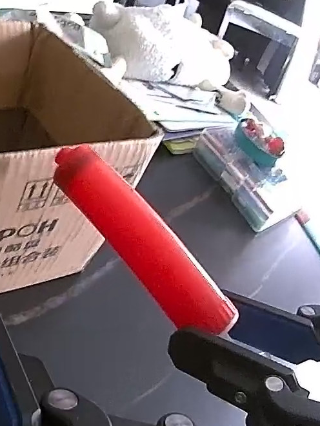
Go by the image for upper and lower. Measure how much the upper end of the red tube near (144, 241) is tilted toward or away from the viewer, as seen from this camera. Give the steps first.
Ends: upper (59, 152); lower (220, 337)
Axis, lower to upper (right, down, forward): (-0.70, -0.71, 0.11)
Result: Away by 6 degrees
